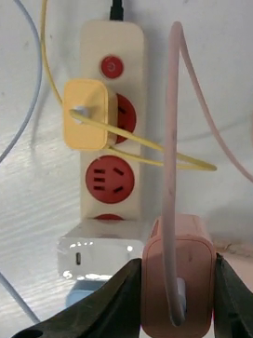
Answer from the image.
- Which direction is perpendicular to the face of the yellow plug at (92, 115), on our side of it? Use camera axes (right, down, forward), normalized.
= [-0.13, 0.11, -0.99]
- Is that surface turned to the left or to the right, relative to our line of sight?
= To the left
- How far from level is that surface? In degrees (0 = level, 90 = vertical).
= 1 degree
